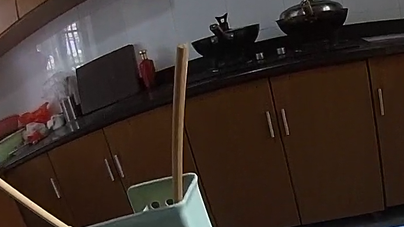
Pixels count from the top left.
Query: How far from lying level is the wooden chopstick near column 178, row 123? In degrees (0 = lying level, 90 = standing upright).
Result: 60 degrees
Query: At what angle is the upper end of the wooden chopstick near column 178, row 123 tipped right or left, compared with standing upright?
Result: 16 degrees right
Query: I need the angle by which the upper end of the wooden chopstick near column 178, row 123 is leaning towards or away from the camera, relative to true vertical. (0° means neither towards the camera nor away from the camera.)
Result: 26 degrees towards
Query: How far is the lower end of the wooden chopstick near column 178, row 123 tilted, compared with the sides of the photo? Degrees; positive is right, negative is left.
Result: -2
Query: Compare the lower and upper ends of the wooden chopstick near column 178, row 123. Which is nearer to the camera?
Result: upper
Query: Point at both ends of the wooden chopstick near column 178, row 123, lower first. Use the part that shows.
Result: column 178, row 203 and column 184, row 43
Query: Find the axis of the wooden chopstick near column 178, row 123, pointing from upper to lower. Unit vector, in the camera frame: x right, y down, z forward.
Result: x=-0.06, y=0.85, z=0.52
